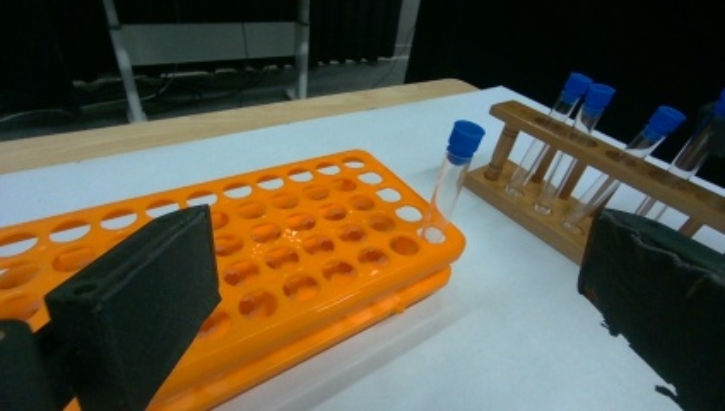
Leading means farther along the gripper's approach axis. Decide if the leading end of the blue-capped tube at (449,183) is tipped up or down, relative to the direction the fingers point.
down
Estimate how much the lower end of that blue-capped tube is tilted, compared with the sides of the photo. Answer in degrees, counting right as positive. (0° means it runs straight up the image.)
-19
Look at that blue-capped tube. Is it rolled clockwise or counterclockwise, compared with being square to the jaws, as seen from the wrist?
clockwise
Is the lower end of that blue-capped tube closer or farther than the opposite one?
farther
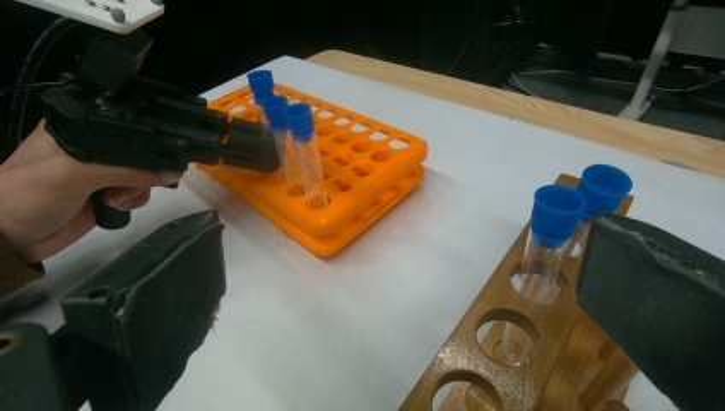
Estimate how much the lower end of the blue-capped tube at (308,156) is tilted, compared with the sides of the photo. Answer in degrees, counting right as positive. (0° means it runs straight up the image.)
12
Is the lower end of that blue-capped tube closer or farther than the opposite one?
farther
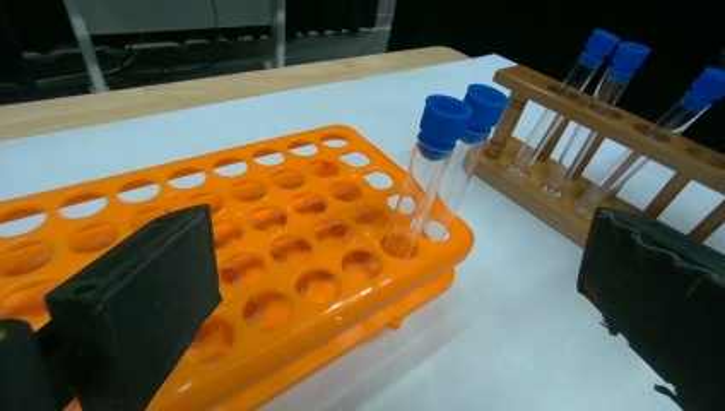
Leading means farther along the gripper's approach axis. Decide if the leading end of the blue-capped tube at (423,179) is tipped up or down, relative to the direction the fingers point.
down
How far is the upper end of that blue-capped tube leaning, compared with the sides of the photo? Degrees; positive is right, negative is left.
19
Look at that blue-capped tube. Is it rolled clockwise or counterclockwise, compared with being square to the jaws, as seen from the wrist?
clockwise
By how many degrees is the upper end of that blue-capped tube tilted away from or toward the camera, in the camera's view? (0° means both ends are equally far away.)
42 degrees toward
